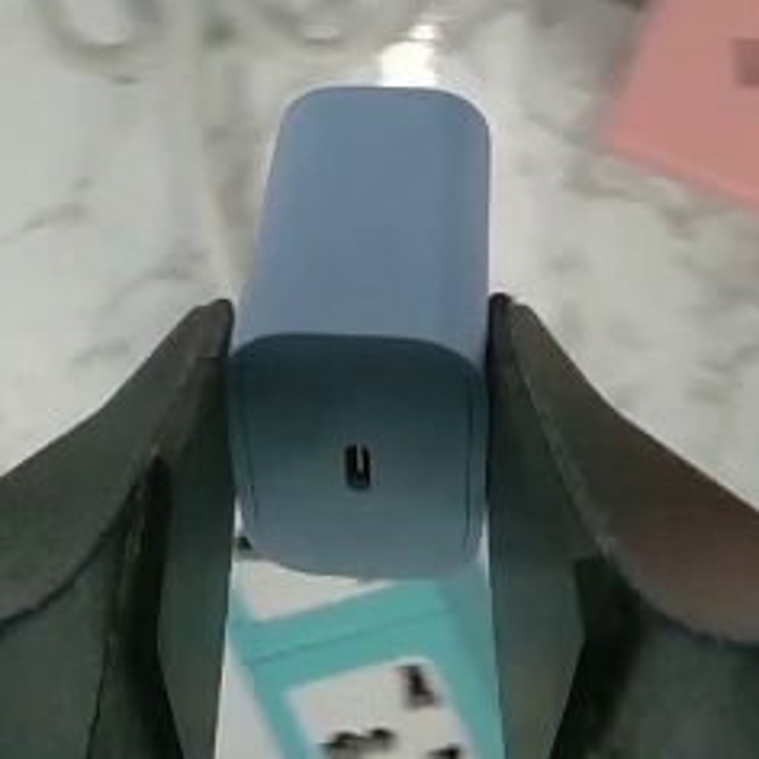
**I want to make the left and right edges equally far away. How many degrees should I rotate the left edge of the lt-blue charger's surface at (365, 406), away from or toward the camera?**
turn it toward the camera by 4°

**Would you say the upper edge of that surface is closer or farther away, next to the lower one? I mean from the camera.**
closer

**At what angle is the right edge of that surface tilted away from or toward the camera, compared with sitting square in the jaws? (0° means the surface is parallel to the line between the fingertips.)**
toward the camera by 2°

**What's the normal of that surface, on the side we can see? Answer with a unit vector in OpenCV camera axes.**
[-0.04, 0.66, -0.75]

